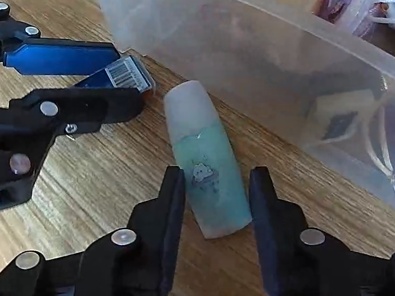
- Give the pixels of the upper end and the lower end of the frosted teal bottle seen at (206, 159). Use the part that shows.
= (182, 83) and (231, 233)
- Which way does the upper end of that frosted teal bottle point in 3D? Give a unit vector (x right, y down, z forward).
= [-0.28, -0.91, 0.29]
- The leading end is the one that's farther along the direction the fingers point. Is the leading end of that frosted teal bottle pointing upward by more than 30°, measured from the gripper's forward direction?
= Yep
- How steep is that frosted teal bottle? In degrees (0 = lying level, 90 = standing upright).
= 9°
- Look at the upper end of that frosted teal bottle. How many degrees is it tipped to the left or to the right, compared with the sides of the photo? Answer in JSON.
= {"direction": "left", "degrees": 18}
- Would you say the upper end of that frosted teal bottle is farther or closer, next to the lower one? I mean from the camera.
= Farther
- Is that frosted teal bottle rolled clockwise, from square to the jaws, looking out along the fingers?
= Nope
